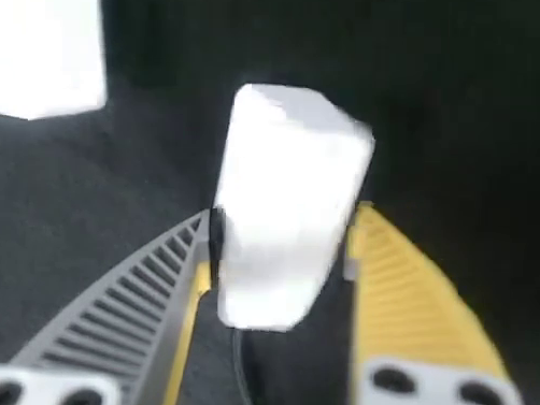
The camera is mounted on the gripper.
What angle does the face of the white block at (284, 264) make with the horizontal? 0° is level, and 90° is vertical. 9°
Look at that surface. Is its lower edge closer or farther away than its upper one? farther away
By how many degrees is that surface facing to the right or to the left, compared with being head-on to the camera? 4° to the right
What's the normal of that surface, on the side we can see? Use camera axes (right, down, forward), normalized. x=0.03, y=0.55, z=-0.84
